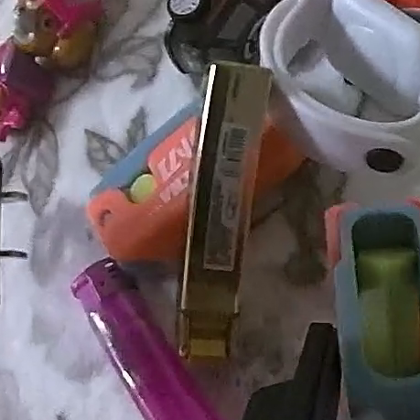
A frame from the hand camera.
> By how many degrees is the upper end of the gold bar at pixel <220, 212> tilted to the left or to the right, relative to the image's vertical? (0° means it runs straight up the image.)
8 degrees to the right.
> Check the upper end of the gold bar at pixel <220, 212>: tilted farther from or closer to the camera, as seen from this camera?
Closer to the camera.
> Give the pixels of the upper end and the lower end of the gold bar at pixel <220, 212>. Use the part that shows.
<244, 63> and <203, 361>
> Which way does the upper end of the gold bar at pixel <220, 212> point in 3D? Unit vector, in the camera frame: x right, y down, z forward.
(0.14, -0.97, -0.22)
